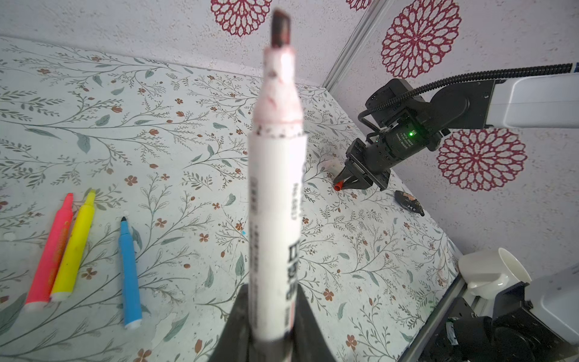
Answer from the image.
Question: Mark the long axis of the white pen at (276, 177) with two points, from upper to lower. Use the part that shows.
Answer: (280, 10) and (270, 342)

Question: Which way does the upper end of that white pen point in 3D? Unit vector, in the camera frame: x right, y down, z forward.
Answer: x=0.05, y=-0.97, z=-0.24

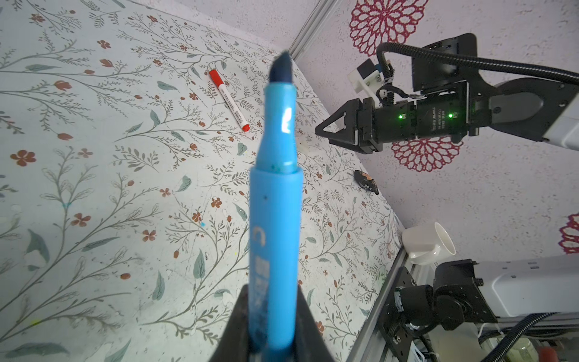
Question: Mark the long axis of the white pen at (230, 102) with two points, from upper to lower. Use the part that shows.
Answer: (211, 70) and (247, 131)

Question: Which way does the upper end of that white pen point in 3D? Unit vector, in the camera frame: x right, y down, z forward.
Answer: x=-0.53, y=-0.84, z=0.13

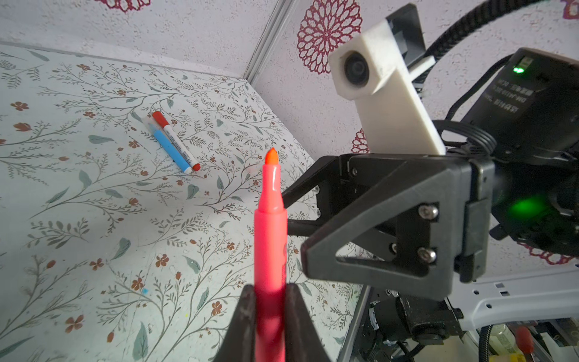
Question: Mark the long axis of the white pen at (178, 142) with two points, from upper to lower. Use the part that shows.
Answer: (154, 111) and (198, 170)

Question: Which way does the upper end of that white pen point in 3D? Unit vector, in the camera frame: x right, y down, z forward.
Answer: x=-0.66, y=-0.74, z=0.13

